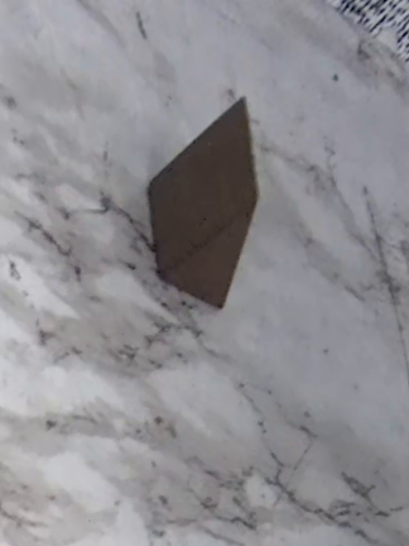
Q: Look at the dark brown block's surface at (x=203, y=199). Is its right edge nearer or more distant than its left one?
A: nearer
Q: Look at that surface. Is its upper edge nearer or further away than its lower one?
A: further away
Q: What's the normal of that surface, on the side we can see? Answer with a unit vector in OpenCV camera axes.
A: (-0.58, -0.32, -0.75)
